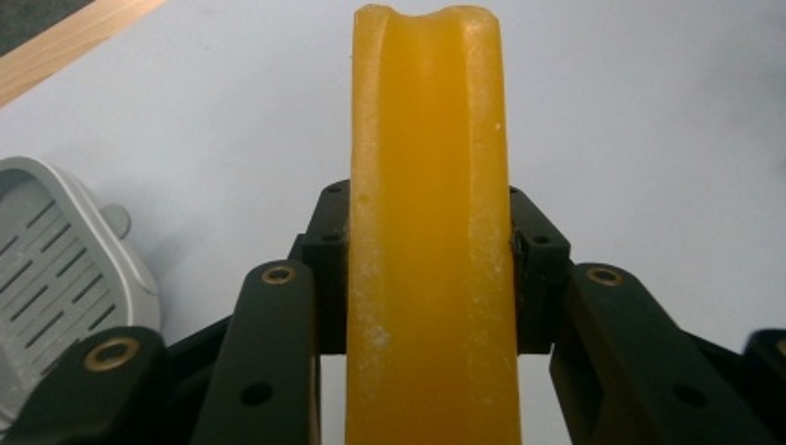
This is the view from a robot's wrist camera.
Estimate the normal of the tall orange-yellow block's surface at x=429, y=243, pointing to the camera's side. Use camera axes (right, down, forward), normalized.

(0.02, -0.22, -0.97)

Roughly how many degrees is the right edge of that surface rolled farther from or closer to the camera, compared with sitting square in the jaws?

1° farther from the camera

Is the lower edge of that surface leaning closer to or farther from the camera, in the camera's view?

closer to the camera

